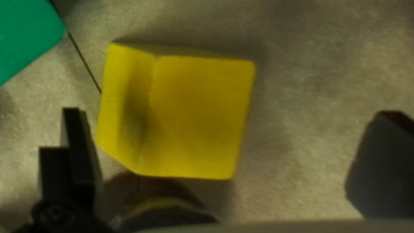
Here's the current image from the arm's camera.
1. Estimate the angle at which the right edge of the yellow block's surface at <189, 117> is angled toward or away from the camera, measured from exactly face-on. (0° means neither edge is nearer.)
Away by 21°
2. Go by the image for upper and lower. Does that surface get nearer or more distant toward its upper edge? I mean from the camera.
Nearer
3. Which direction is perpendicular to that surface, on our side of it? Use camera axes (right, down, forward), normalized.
(0.38, 0.24, -0.89)
